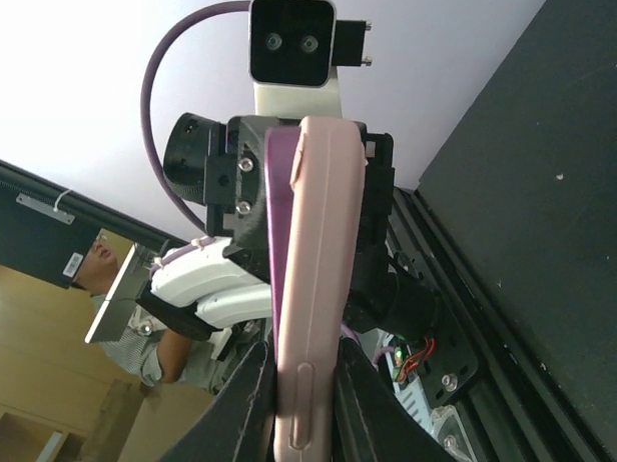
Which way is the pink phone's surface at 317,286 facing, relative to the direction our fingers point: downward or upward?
up

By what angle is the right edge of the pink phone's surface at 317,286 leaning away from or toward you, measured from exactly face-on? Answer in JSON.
{"direction": "away", "degrees": 7}

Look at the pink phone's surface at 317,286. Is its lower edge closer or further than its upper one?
further

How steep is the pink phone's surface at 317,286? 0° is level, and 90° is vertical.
84°

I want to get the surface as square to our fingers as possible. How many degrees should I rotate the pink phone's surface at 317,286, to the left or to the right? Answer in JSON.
{"turn": "left", "degrees": 5}

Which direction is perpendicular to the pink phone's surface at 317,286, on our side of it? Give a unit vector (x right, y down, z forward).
(0.09, 0.12, -0.99)

